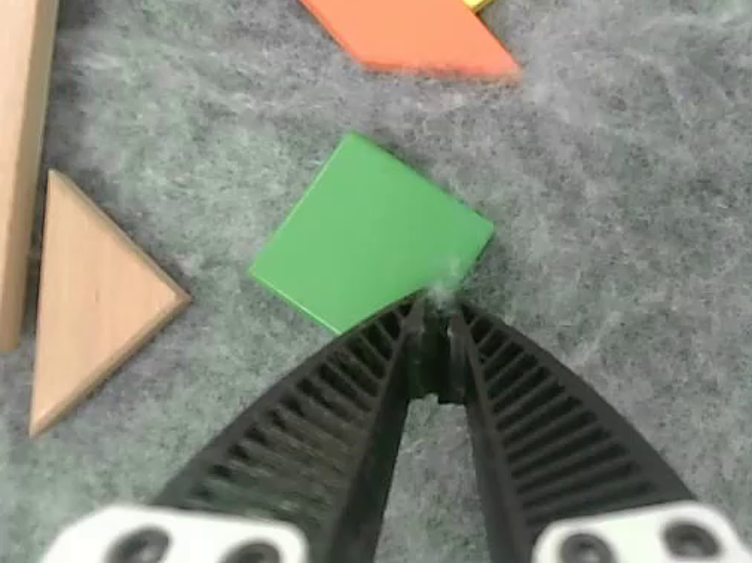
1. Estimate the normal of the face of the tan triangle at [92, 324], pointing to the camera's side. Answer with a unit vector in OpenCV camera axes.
x=-0.02, y=0.04, z=-1.00
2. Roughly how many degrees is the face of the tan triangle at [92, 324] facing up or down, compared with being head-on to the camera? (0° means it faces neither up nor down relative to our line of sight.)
Down by 5 degrees.
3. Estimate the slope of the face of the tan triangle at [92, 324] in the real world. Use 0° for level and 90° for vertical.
4 degrees.
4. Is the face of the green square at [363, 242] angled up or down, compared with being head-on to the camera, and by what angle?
Up by 5 degrees.
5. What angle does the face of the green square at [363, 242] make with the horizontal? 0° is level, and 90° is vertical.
4 degrees.
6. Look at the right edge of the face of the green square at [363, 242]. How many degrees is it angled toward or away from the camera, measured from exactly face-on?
Toward the camera by 4 degrees.
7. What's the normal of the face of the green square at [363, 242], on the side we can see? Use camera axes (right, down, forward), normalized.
x=-0.06, y=-0.03, z=-1.00
